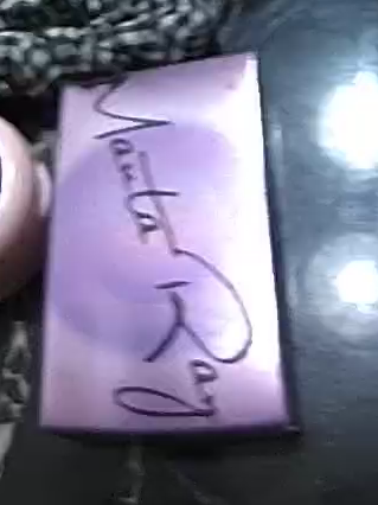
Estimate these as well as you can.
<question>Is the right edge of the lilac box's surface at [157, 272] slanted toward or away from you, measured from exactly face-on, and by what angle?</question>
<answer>Toward me by 19°</answer>
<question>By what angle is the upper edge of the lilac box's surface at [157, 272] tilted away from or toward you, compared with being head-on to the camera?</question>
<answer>Away from me by 19°</answer>
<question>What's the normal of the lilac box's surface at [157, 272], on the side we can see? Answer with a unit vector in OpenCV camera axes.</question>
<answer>x=-0.27, y=-0.34, z=-0.90</answer>
